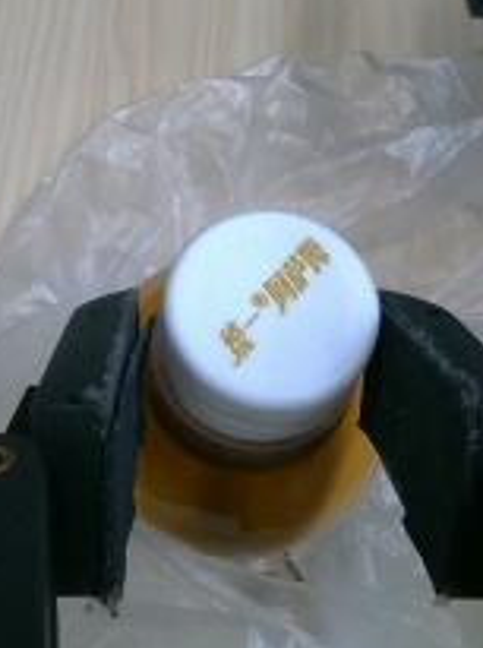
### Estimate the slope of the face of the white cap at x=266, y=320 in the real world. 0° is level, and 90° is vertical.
3°.

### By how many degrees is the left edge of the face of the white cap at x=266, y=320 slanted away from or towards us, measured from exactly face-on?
Towards by 11°.

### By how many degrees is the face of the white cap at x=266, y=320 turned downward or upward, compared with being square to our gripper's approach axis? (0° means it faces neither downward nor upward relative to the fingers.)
Up by 38°.

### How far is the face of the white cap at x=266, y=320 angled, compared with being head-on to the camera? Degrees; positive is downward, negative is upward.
-19

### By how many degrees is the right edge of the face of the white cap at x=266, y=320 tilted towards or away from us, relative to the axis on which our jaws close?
Away by 5°.

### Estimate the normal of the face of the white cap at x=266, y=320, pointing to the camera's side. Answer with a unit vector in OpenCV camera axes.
x=0.15, y=-0.32, z=-0.94

